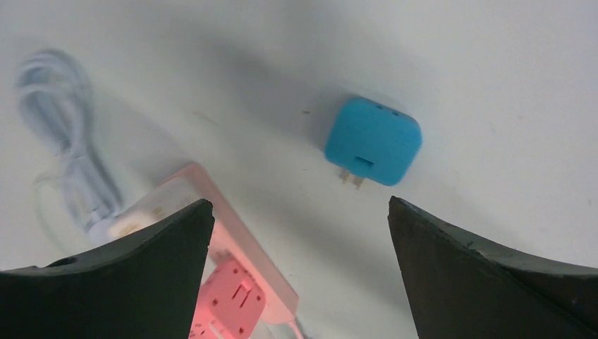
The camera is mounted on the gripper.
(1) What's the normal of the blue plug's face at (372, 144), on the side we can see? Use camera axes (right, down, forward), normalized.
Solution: x=-0.30, y=0.42, z=-0.86
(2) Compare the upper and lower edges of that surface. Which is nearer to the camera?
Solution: upper
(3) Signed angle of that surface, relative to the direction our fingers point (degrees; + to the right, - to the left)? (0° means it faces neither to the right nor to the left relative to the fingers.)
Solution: -18
